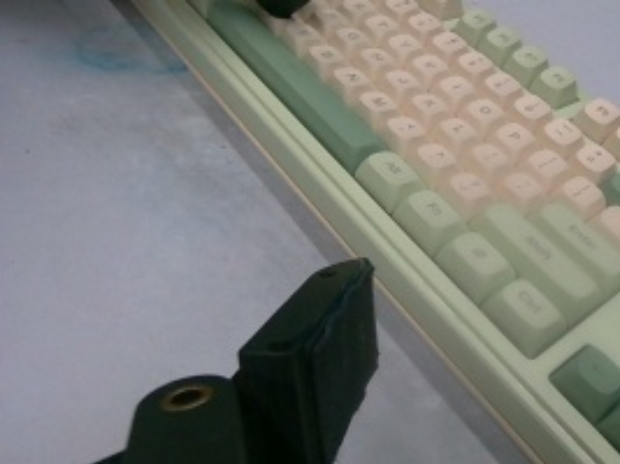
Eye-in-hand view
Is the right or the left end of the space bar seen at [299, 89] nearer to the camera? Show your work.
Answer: Ends: left [214, 4]; right [370, 160]
Axis, right to left (right, down, forward): [-0.50, -0.62, 0.61]
Result: The right end
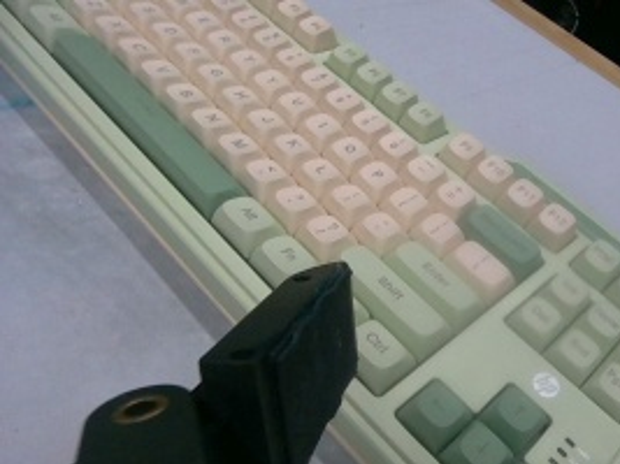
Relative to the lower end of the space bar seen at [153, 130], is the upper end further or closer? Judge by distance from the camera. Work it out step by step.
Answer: Ends: upper [58, 34]; lower [228, 206]
Axis, lower to upper (right, down, forward): [-0.59, -0.60, 0.54]
Result: Further
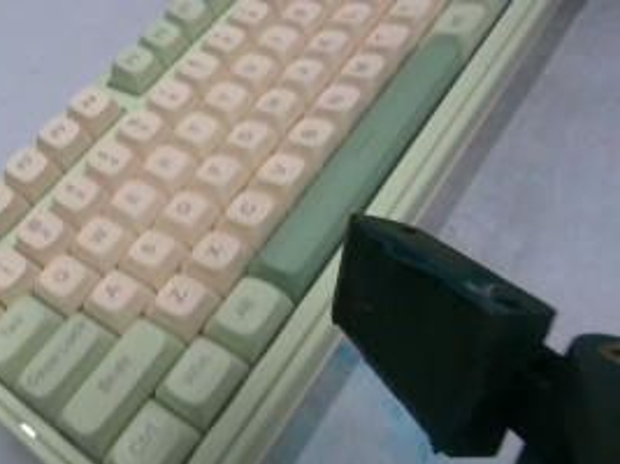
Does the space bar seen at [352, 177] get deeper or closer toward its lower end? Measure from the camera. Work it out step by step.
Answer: Ends: lower [272, 289]; upper [449, 40]
Axis, upper to lower (right, down, forward): [-0.47, 0.70, -0.54]
Result: Closer
